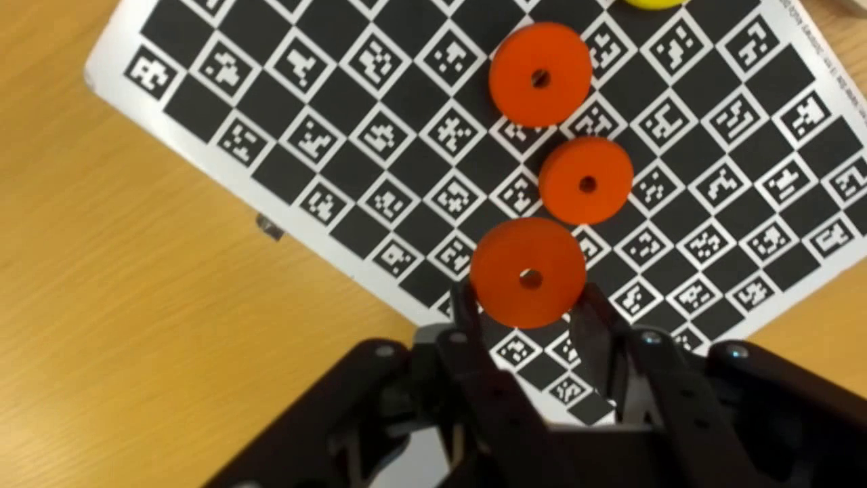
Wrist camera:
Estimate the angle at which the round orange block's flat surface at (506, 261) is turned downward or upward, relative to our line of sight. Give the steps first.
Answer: Normal (right, down, forward): [-0.01, 0.20, -0.98]
Result: 14° down
